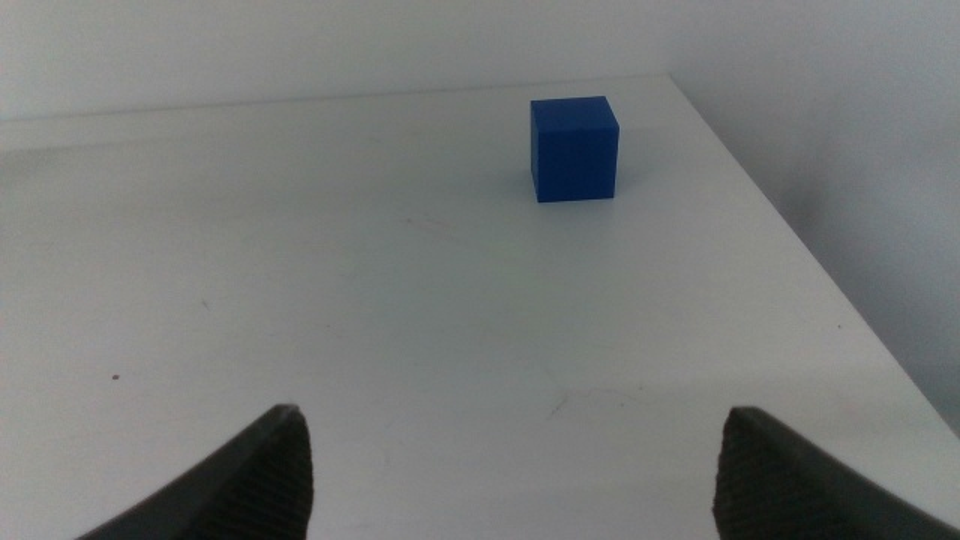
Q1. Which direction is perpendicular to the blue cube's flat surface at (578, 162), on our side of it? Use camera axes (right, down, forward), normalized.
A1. [0.06, 0.59, -0.81]

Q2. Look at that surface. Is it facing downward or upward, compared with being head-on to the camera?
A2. Downward.

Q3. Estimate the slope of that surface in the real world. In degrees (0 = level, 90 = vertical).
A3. 89°.

